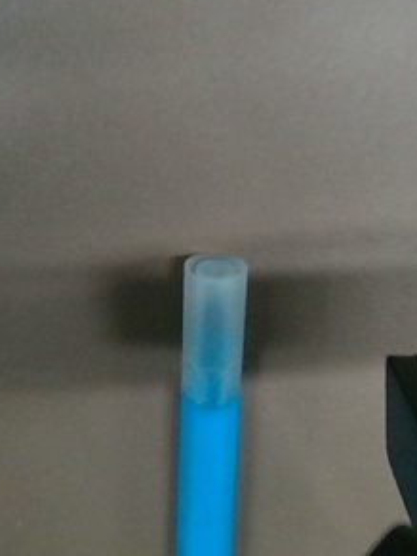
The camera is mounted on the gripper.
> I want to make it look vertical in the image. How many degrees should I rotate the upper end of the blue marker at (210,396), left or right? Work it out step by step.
Ends: upper (214,256); lower (207,555)
Result: turn it left by 1 deg
